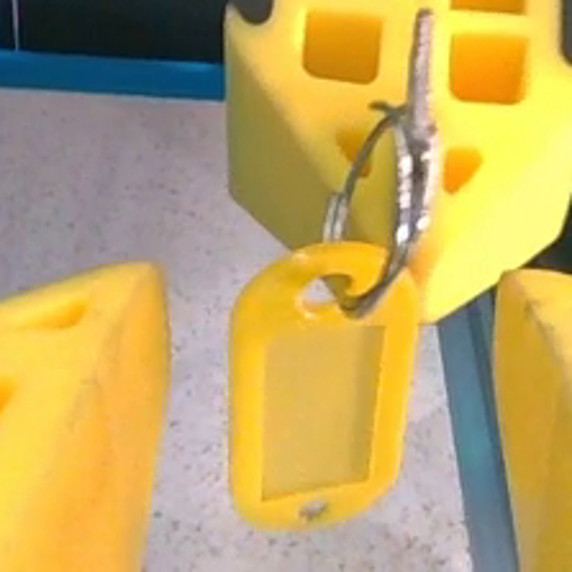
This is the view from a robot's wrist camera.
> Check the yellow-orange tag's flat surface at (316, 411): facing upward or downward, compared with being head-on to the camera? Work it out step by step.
Normal (right, down, forward): x=0.12, y=0.65, z=-0.75
Result: down
